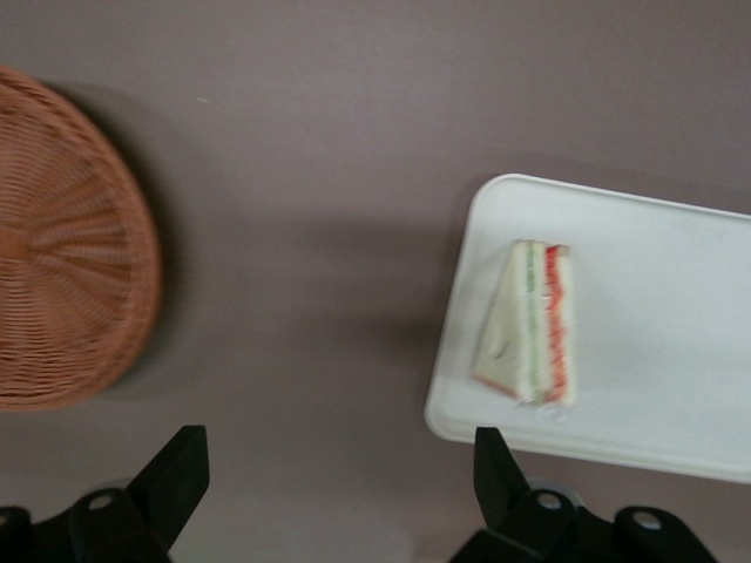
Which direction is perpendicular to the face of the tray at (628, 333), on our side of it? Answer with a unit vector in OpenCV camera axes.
x=-0.01, y=0.27, z=-0.96

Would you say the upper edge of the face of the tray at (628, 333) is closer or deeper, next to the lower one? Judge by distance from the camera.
Closer

